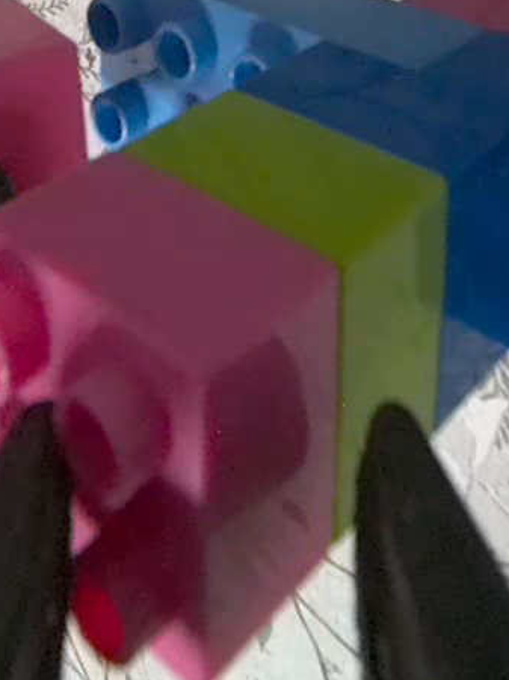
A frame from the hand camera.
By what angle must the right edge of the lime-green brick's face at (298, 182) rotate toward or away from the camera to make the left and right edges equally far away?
Turn it 5 degrees toward the camera.
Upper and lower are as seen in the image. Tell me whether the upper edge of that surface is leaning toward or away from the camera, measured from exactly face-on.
Away from the camera.
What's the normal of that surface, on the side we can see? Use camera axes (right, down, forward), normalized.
[0.03, -0.78, -0.63]
